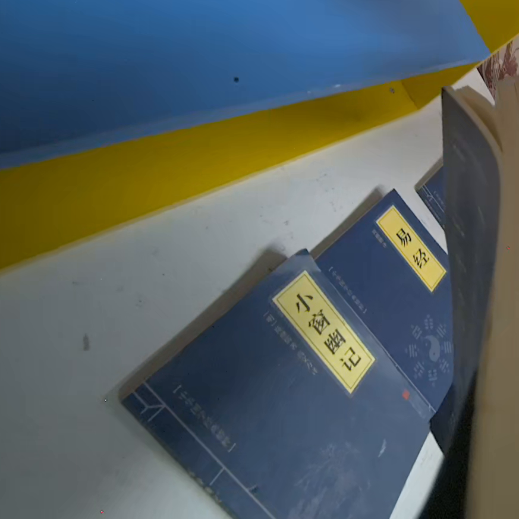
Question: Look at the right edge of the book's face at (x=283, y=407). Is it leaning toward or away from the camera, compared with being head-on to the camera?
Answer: Away

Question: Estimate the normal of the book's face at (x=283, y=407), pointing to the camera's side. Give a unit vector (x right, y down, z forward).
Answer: (0.38, -0.26, -0.89)

